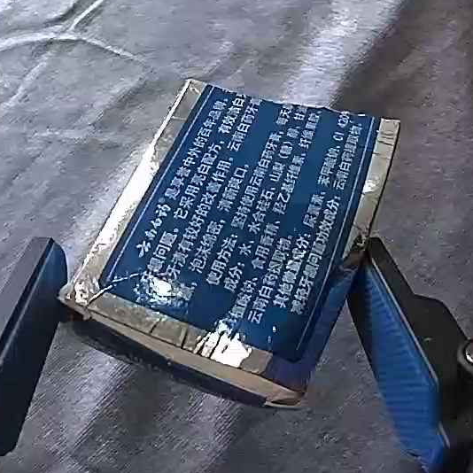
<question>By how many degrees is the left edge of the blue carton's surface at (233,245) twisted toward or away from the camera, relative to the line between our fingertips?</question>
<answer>away by 2 degrees</answer>
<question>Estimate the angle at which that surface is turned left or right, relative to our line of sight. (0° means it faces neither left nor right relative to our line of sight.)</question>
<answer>right by 2 degrees</answer>
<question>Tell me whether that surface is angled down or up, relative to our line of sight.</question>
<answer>up</answer>
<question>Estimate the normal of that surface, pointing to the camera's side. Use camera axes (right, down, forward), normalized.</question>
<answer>x=0.03, y=-0.45, z=-0.89</answer>
